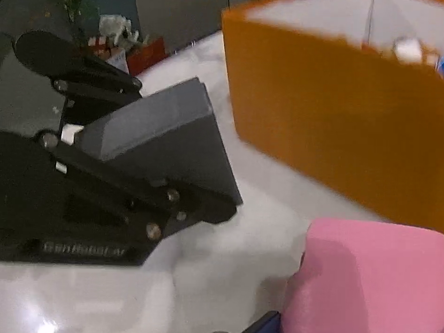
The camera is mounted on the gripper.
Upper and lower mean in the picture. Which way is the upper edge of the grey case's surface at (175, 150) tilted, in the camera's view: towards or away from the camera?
towards the camera
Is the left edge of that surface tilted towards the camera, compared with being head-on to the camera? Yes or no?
yes
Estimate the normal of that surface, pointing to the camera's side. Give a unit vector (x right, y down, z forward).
x=0.28, y=0.68, z=-0.68
